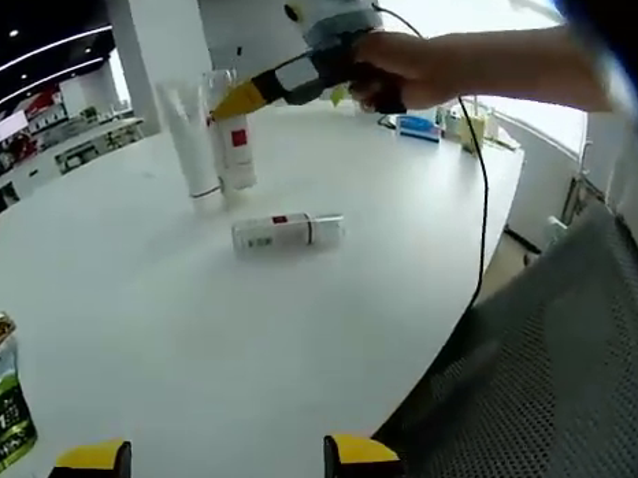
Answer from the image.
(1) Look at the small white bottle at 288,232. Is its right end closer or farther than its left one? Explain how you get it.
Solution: Ends: right 344,229; left 232,237
Axis, left to right (right, down, forward): [0.97, -0.07, 0.24]
Result: farther
